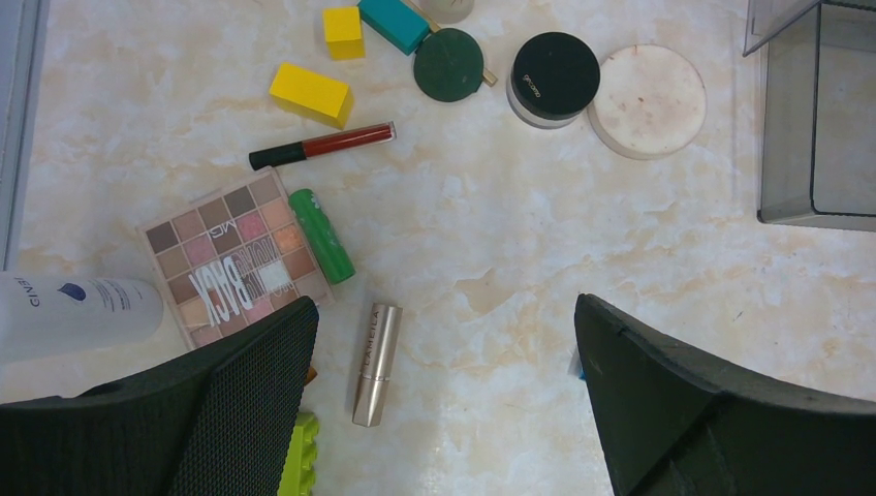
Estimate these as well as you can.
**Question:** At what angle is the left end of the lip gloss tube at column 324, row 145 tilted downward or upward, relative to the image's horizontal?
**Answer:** Downward by 13°

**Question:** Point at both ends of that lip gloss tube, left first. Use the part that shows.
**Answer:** column 249, row 162 and column 394, row 129

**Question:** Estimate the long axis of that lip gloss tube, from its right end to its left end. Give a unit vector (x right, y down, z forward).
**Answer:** (-0.97, 0.25, -0.09)

